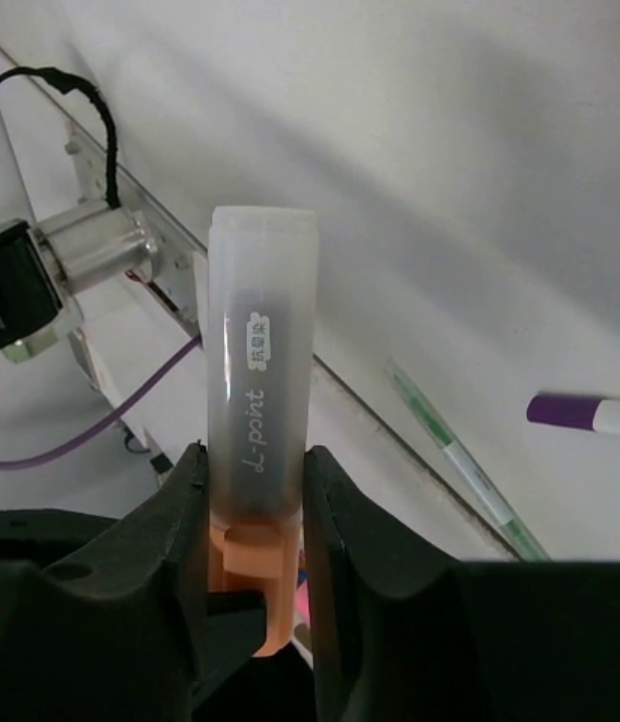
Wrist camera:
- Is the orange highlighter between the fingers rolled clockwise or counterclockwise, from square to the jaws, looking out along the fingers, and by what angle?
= 2° clockwise.
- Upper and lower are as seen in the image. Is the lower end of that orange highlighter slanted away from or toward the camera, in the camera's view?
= Away from the camera.
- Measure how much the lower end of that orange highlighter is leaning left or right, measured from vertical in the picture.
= 1° left.
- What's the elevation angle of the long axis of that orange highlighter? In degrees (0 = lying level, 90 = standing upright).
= 23°.
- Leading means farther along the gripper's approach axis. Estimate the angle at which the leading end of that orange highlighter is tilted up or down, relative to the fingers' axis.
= 56° up.
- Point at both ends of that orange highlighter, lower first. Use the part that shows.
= (251,655) and (262,207)
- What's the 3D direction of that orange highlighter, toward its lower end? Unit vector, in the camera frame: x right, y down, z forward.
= x=-0.05, y=0.97, z=0.24
